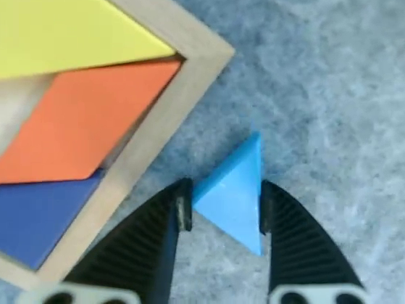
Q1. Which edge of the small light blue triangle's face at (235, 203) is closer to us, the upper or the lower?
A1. the upper edge

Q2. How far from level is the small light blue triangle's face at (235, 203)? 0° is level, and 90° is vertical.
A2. 1 degree

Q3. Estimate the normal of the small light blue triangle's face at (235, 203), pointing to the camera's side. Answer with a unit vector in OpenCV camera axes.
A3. (-0.07, 0.44, -0.90)

